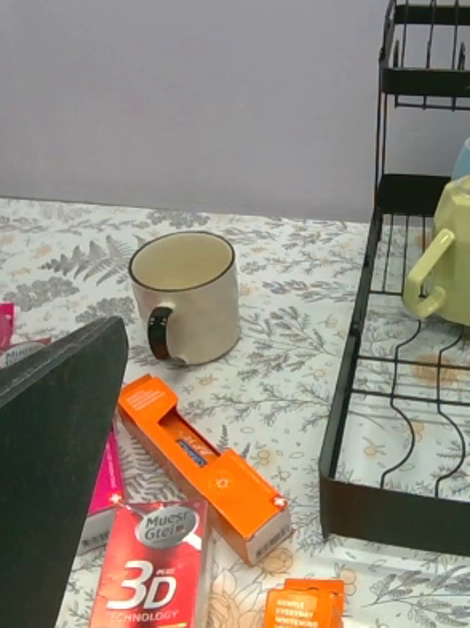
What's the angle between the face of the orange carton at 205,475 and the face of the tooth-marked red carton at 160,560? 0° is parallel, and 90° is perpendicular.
2°
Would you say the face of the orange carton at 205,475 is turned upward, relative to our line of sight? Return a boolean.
True
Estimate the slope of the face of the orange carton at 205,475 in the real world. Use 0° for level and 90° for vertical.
1°
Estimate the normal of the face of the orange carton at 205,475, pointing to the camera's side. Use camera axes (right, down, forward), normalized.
[-0.13, -0.78, -0.62]
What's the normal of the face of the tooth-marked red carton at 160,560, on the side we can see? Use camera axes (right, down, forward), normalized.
[-0.09, -0.78, -0.62]
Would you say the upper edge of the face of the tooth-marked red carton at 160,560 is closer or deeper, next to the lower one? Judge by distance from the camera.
Deeper
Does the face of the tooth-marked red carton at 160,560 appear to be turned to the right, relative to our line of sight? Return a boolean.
False
